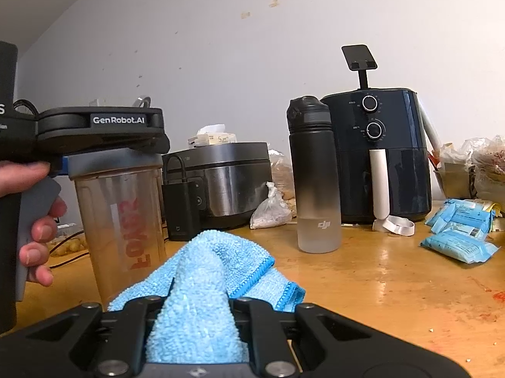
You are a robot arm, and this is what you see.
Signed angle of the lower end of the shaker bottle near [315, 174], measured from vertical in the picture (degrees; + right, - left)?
4
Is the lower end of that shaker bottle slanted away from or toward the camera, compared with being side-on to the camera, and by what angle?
4° away
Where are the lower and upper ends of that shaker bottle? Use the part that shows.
[318, 252] and [306, 95]
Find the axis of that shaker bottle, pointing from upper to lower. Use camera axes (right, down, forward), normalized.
(0.09, 0.99, 0.10)
